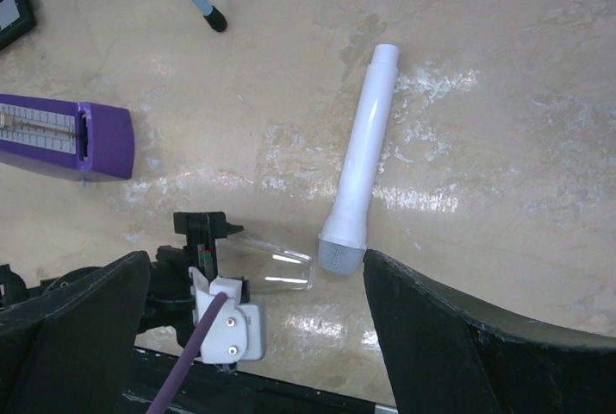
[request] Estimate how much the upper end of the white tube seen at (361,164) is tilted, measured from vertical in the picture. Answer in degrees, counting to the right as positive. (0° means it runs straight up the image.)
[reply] 12
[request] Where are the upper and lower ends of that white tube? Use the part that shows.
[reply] (387,43) and (336,273)
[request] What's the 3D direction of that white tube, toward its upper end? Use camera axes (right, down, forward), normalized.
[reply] (0.22, -0.97, 0.06)
